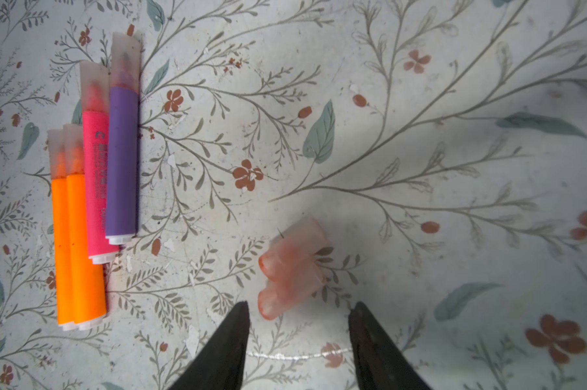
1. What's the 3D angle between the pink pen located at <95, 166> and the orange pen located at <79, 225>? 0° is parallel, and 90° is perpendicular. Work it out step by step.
Ends: upper <95, 62>; lower <96, 265>
Axis, lower to upper (right, down, forward): [-0.11, -0.99, 0.10]
Other ends: upper <69, 124>; lower <89, 328>
Other axis, lower to upper: [-0.20, -0.98, 0.09]
Result: 5 degrees
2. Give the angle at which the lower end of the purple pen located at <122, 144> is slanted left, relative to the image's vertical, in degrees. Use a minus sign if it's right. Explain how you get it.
Ends: lower <120, 244>; upper <125, 34>
Result: 1
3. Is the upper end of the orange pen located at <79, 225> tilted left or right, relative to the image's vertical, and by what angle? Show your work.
Ends: upper <69, 124>; lower <89, 328>
Result: Left by 6 degrees
